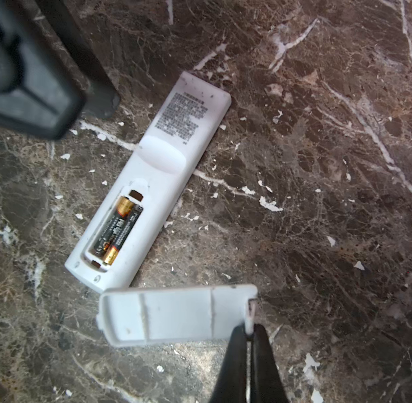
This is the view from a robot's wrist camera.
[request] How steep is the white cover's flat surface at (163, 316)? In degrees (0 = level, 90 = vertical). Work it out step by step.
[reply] Normal (right, down, forward): [-0.06, 0.21, -0.98]
Up: [-0.20, -0.20, -0.96]
Result: 25 degrees
